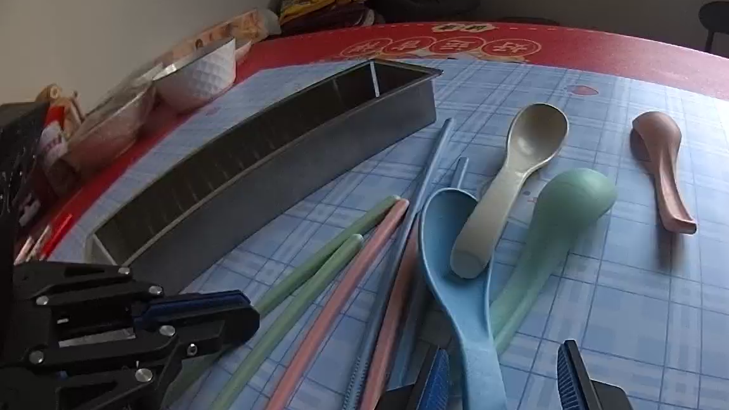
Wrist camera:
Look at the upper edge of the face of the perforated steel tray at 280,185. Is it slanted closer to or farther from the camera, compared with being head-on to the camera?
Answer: Closer.
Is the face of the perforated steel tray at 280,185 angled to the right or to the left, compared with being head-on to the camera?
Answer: Right.
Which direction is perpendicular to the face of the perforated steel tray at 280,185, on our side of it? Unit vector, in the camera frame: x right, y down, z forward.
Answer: x=0.59, y=0.46, z=-0.66
